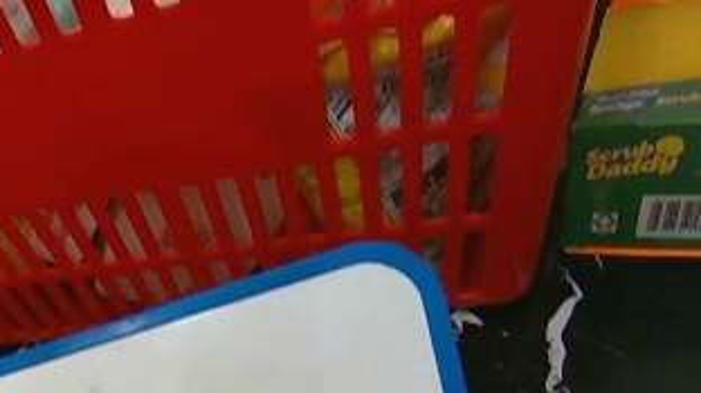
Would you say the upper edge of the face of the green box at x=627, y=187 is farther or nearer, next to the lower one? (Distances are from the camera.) Nearer
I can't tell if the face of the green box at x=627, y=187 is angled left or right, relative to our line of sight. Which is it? Left
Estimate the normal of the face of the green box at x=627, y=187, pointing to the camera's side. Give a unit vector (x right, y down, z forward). [-0.26, 0.69, -0.67]
